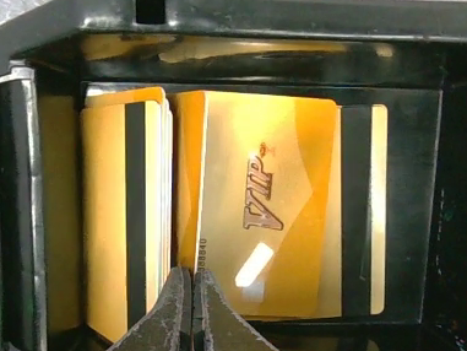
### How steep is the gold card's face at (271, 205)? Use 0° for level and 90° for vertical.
13 degrees.

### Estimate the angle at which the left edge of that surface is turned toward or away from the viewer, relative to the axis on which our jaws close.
Toward by 15 degrees.

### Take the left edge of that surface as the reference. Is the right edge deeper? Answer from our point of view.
Yes.

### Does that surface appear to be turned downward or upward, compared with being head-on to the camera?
Down.

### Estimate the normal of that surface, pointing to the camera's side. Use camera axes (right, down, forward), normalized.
(0.34, 0.09, -0.94)

